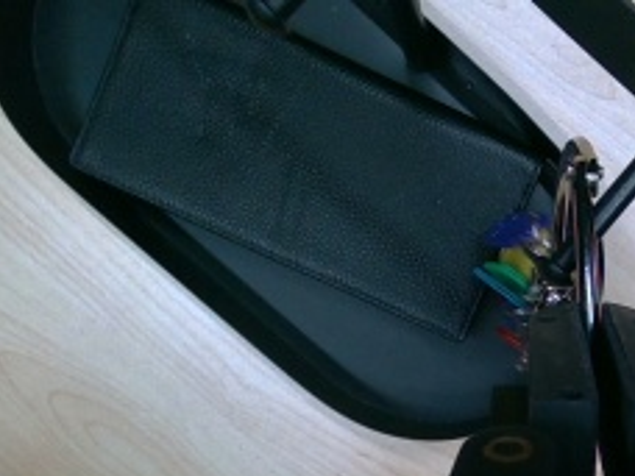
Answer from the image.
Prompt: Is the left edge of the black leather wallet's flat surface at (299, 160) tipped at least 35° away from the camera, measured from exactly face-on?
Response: no

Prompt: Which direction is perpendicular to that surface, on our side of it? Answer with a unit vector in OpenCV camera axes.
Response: x=-0.28, y=-0.04, z=-0.96

